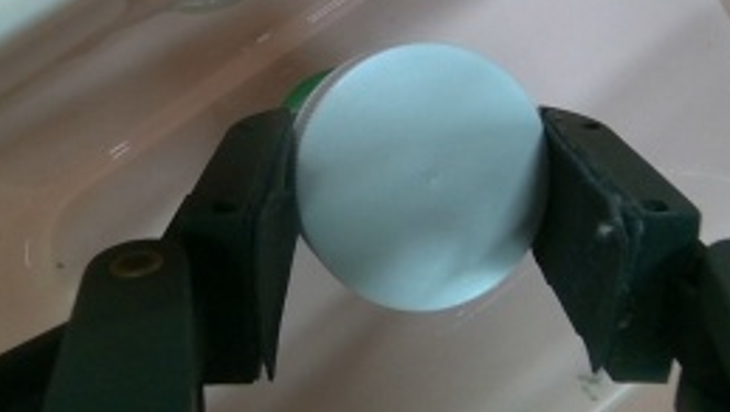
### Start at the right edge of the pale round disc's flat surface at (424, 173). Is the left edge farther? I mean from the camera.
Nope.

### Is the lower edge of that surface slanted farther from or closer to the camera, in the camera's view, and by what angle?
4° farther.

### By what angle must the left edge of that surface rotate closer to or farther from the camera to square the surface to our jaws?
Turn it 6° farther from the camera.

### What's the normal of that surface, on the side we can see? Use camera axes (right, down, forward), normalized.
x=0.11, y=0.12, z=-0.99

